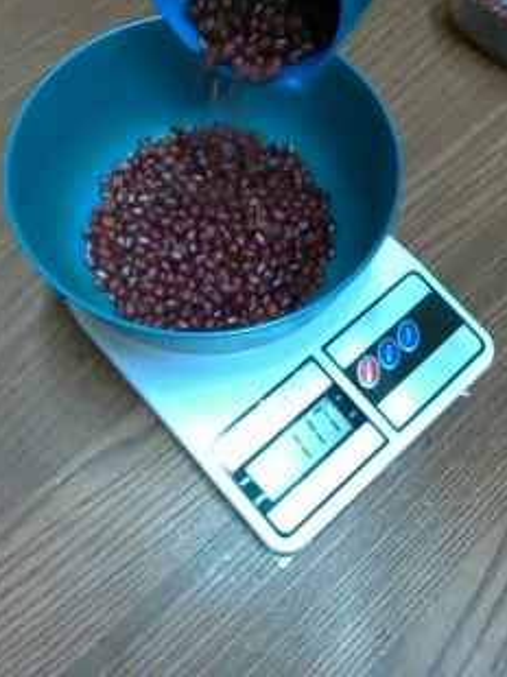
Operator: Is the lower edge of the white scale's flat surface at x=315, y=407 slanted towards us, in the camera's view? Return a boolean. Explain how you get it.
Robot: Normal (right, down, forward): (0.05, -0.31, -0.95)
Result: True
